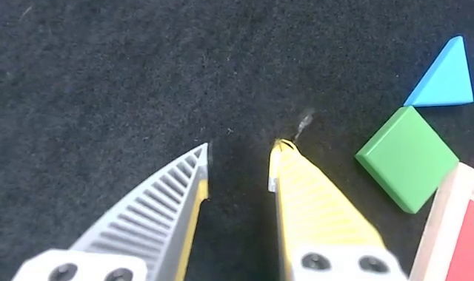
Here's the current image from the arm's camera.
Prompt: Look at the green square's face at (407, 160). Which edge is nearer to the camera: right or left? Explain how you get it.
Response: Normal (right, down, forward): [0.15, -0.03, -0.99]
Result: Left.

